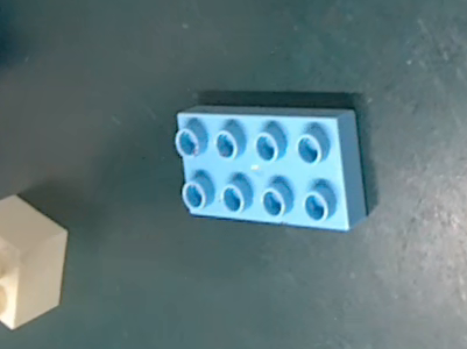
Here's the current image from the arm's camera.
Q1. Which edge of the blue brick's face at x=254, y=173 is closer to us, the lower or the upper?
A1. upper

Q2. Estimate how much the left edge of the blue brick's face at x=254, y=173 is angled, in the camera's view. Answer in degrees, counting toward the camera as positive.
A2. -42

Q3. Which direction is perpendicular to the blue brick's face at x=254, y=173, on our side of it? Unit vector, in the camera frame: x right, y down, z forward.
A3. [-0.65, 0.32, -0.69]

